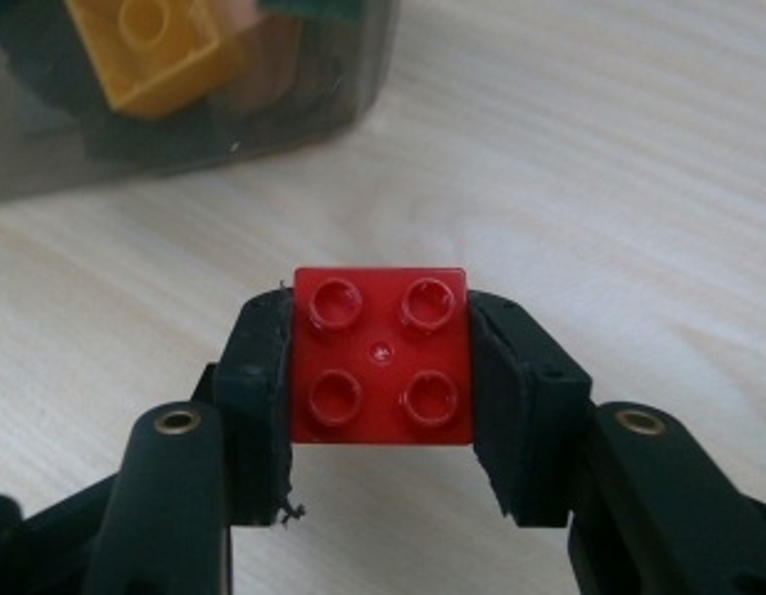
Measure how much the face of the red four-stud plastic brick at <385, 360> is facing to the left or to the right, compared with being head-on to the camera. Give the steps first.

Normal (right, down, forward): x=0.03, y=-0.28, z=-0.96
Result: right by 2 degrees

